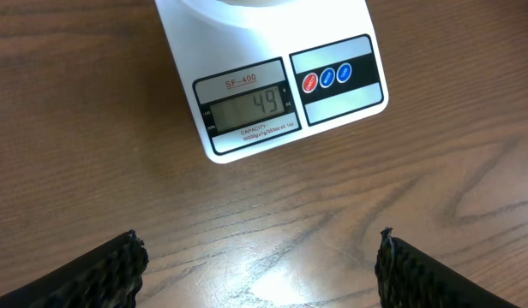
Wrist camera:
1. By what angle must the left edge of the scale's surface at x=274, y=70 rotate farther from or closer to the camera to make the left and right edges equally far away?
turn it 14° farther from the camera
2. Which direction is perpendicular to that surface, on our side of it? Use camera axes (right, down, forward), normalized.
(0.20, 0.09, -0.97)
